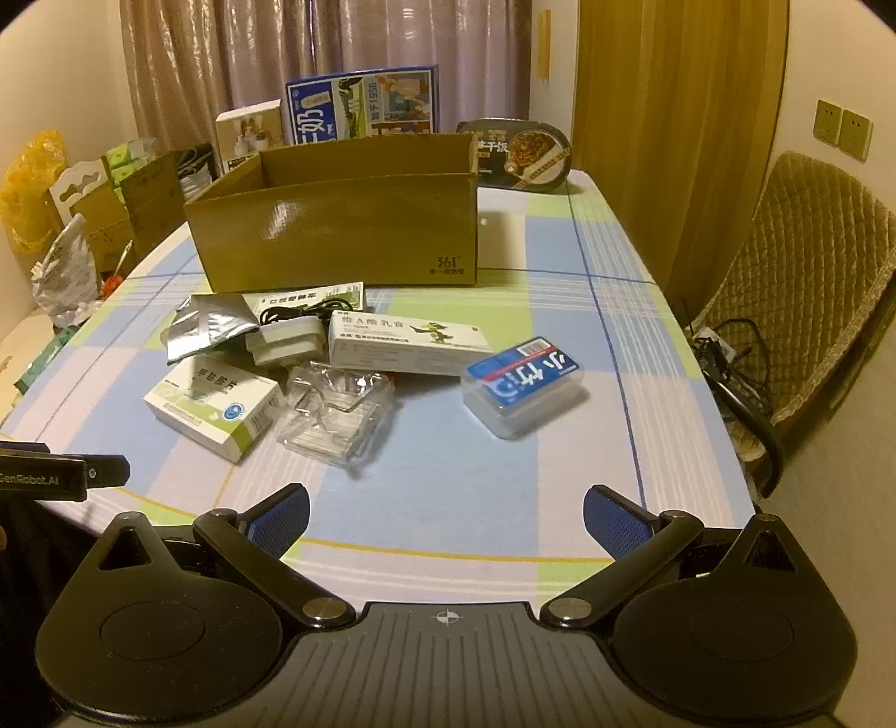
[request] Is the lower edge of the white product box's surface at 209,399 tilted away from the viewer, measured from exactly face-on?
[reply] No
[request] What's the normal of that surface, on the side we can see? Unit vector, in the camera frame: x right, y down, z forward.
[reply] x=-0.02, y=-0.74, z=-0.67
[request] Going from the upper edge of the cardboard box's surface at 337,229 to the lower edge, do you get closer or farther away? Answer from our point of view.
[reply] Farther away
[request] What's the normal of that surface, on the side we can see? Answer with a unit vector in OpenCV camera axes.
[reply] x=-0.05, y=0.68, z=-0.73
